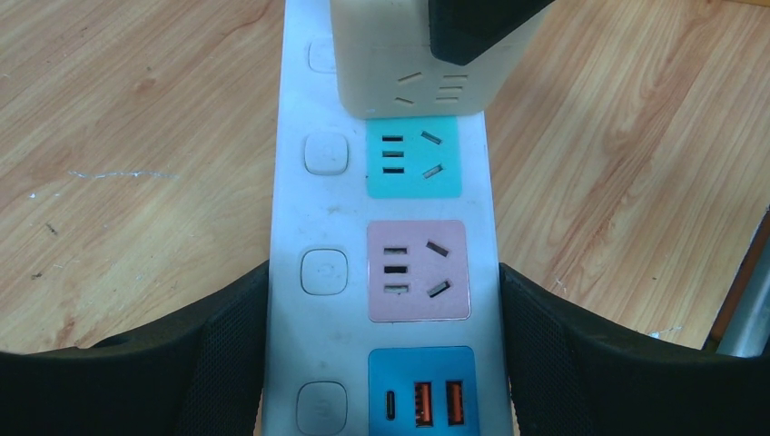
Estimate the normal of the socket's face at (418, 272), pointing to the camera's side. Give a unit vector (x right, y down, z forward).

(0.06, -0.28, -0.96)

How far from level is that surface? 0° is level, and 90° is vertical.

0 degrees

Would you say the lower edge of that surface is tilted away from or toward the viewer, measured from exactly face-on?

Toward the viewer

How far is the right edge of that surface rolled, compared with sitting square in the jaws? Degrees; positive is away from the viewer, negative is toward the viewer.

5

